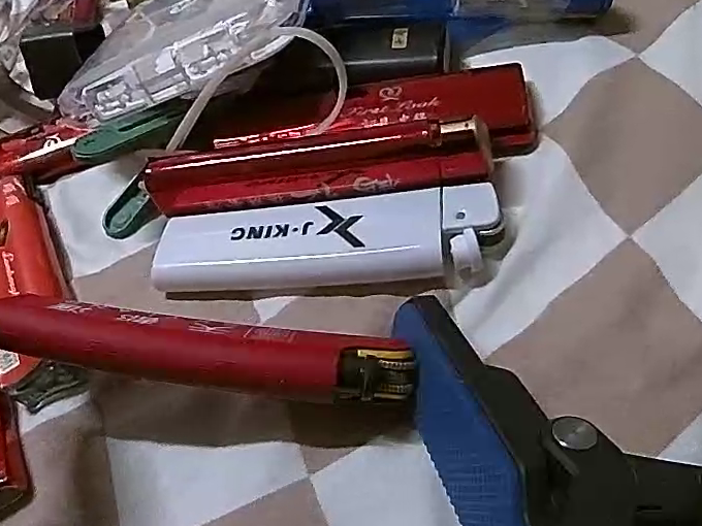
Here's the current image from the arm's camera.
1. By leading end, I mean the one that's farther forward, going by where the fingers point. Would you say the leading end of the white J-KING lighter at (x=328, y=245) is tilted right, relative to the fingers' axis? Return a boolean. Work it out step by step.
Ends: left (x=149, y=263); right (x=505, y=220)
Axis, right to left (right, down, forward): [-0.97, 0.10, 0.21]
Fingers: [-0.24, -0.44, 0.87]
Result: false
